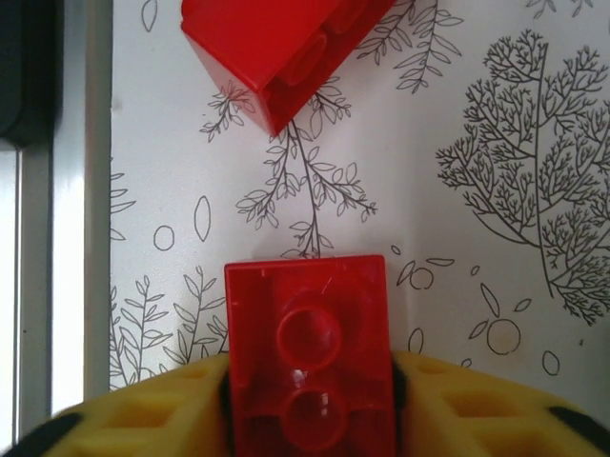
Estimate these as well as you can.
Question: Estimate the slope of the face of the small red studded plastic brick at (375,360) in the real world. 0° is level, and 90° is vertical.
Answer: 3 degrees

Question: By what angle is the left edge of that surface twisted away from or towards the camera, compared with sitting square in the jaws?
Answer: 2 degrees towards the camera

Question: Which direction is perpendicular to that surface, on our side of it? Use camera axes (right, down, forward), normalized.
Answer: x=0.02, y=-0.07, z=-1.00

